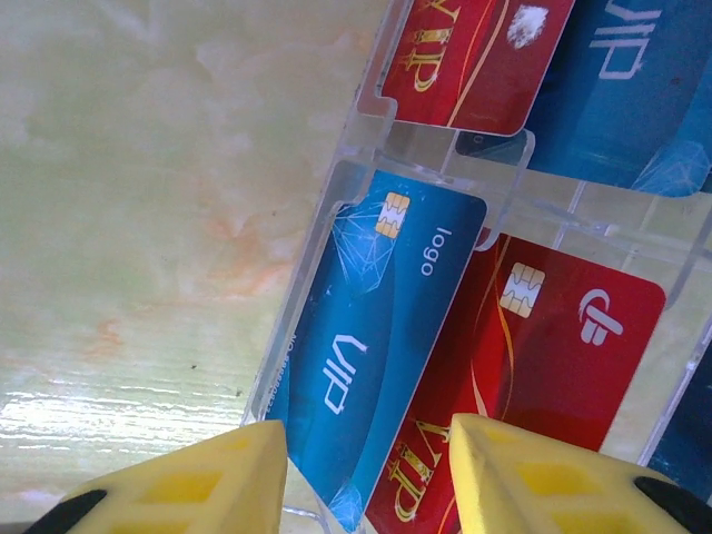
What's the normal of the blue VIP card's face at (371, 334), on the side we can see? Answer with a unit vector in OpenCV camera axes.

(-0.67, -0.14, -0.73)

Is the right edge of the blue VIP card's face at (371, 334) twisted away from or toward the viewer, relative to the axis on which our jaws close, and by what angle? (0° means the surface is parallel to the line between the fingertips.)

toward by 41°

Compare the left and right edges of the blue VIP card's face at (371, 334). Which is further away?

left

